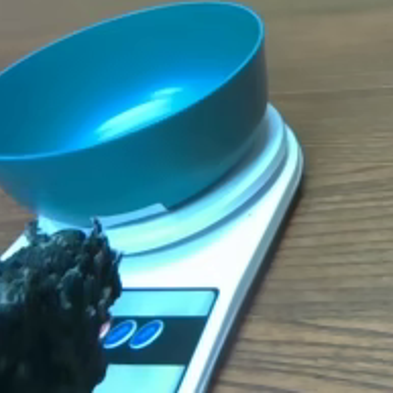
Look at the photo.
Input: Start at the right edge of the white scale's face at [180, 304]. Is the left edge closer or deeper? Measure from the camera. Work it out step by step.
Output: Normal (right, down, forward): x=-0.36, y=-0.69, z=-0.63
Result: Deeper.
